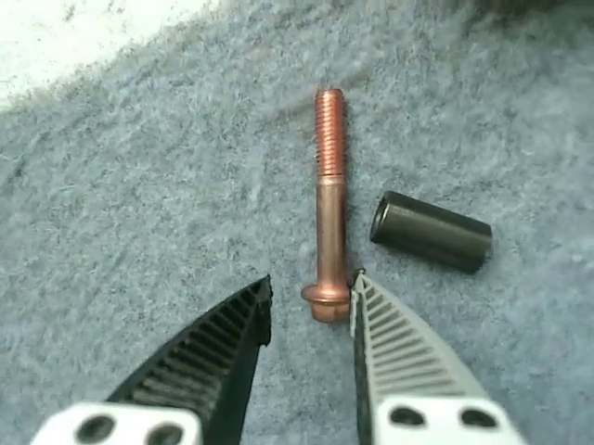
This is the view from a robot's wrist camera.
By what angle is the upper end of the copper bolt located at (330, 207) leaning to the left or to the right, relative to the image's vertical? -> 0°.
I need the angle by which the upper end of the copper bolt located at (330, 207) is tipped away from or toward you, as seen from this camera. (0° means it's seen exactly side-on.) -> Toward by 2°.
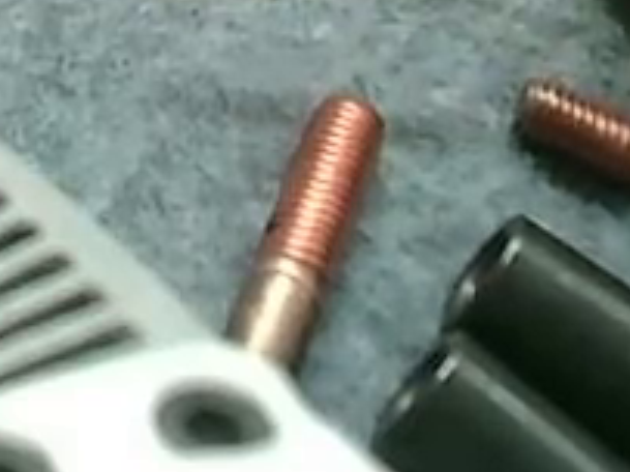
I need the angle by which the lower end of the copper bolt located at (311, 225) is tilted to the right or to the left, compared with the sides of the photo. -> Left by 21°.
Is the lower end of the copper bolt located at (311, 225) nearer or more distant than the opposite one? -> Nearer.
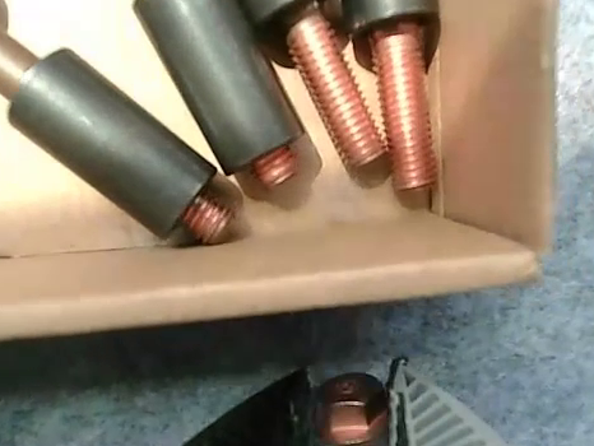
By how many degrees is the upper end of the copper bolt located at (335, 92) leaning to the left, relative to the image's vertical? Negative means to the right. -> 24
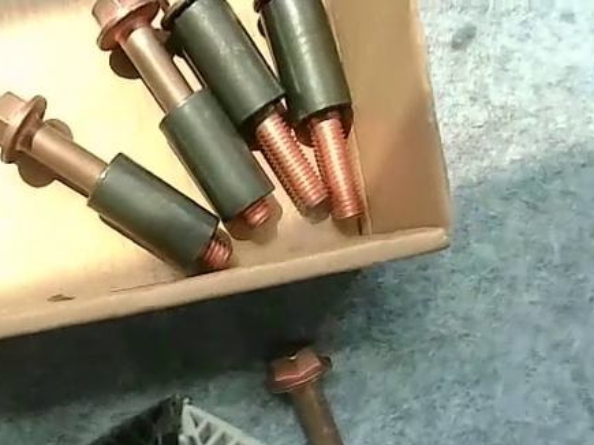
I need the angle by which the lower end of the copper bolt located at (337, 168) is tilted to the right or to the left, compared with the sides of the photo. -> Right by 18°.
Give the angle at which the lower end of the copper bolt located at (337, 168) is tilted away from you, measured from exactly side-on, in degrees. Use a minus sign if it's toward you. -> -8
